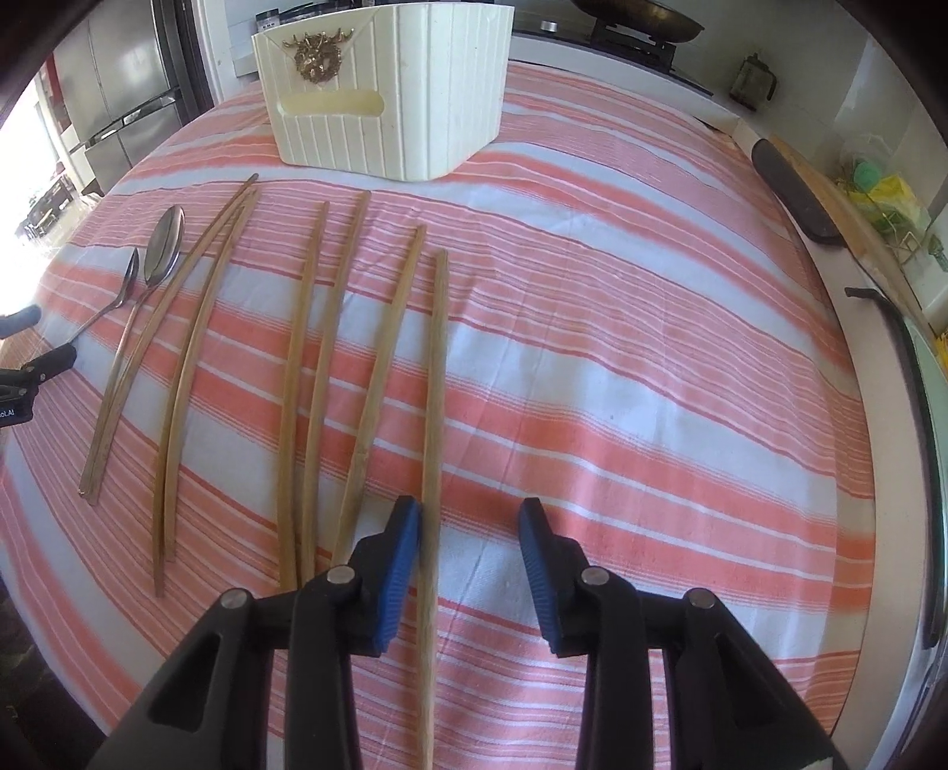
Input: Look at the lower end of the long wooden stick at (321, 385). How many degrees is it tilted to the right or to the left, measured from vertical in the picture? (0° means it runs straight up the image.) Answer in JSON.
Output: {"direction": "left", "degrees": 9}
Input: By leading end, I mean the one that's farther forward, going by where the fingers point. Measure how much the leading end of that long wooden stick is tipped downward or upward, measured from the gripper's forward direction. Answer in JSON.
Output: {"direction": "up", "degrees": 52}
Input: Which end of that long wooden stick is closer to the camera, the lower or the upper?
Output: Lower
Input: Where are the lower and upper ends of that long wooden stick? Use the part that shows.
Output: (306, 584) and (366, 191)
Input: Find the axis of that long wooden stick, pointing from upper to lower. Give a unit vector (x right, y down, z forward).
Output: [0.04, 0.89, -0.46]
